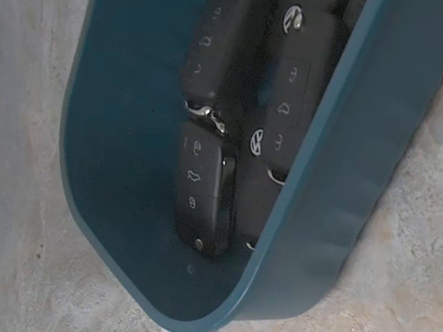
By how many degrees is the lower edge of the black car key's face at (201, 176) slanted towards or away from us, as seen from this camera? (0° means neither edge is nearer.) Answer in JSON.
{"direction": "towards", "degrees": 10}

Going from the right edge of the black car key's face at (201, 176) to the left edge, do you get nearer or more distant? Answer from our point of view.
more distant

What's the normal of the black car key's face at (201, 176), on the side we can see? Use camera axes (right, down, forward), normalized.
(-0.70, -0.14, -0.70)

